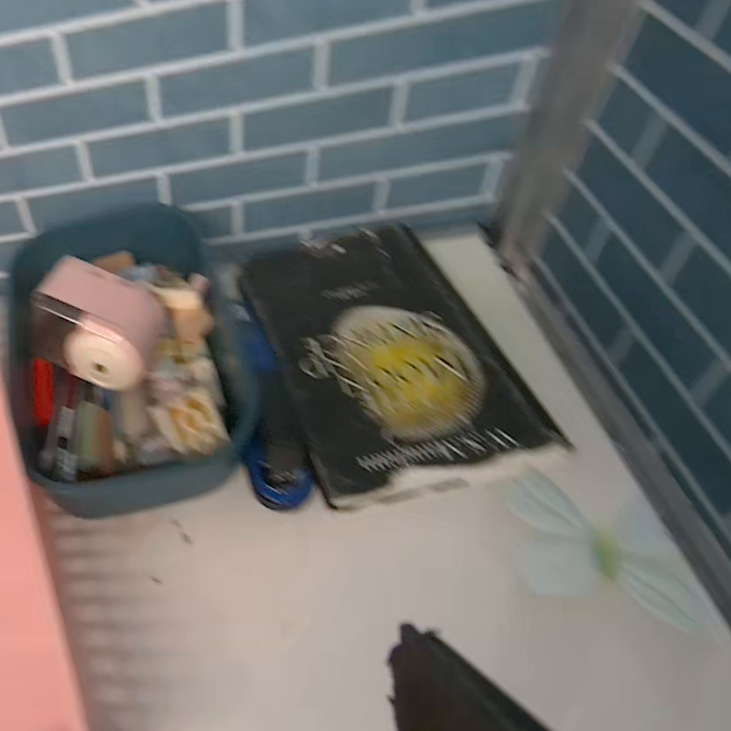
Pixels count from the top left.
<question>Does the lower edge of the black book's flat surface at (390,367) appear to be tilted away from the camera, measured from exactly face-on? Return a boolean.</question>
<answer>False</answer>
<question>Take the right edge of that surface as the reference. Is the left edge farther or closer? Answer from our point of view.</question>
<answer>Closer</answer>
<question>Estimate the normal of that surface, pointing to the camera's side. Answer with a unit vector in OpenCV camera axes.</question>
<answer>(0.17, -0.61, -0.77)</answer>
